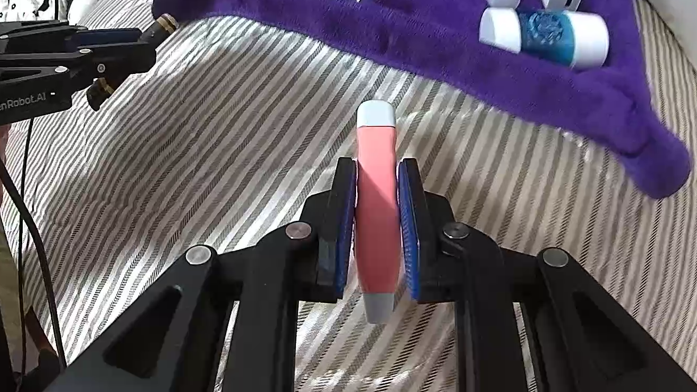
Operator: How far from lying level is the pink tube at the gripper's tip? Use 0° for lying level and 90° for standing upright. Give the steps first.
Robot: Ends: upper (375, 100); lower (378, 323)
Axis, lower to upper (right, down, forward): (0.02, -0.98, 0.20)
Up: (-0.13, -0.27, -0.95)
Result: 4 degrees
